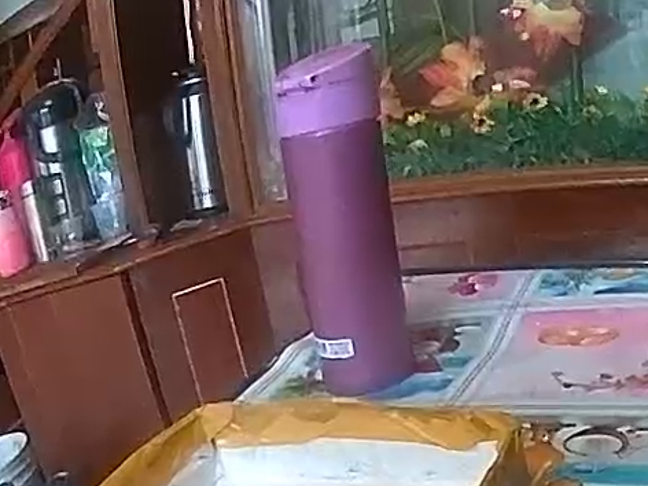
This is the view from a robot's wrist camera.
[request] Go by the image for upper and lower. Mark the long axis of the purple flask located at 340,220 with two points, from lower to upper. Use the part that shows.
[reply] 366,394 and 322,48
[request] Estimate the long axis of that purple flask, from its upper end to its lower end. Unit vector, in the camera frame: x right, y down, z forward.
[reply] (0.18, 0.97, 0.19)
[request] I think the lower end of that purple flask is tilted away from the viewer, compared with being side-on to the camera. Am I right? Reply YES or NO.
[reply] YES
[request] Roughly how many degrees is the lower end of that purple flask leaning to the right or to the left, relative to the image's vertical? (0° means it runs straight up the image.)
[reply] right by 7 degrees
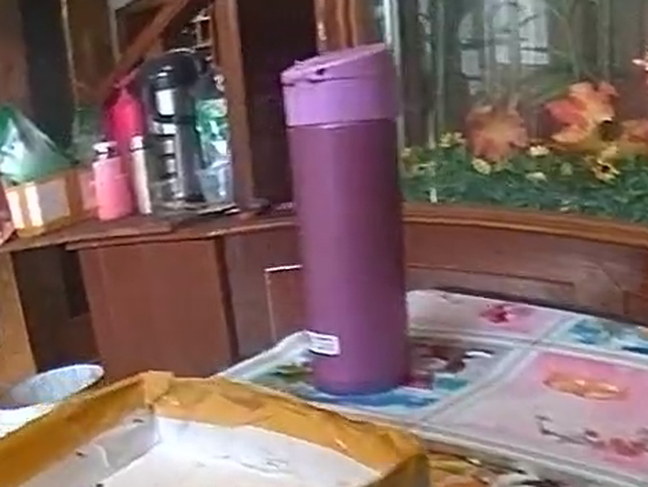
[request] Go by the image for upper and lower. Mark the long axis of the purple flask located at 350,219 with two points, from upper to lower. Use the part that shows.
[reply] 337,47 and 365,394
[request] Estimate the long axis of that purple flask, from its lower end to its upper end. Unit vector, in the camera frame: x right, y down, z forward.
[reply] (-0.10, -0.98, -0.15)
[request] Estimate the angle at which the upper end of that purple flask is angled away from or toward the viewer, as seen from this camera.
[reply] toward by 7 degrees
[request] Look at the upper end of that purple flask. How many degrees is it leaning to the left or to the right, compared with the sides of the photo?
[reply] left by 5 degrees
